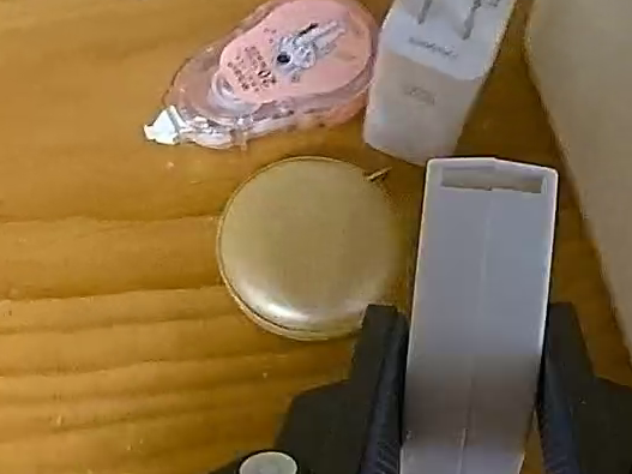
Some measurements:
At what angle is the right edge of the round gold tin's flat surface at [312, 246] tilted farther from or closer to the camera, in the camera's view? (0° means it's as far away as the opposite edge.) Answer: 2 degrees farther from the camera
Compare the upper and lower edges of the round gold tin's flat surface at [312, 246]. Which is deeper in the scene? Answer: the upper edge
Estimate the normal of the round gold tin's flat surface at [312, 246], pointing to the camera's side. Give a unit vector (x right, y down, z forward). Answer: x=0.04, y=-0.34, z=-0.94
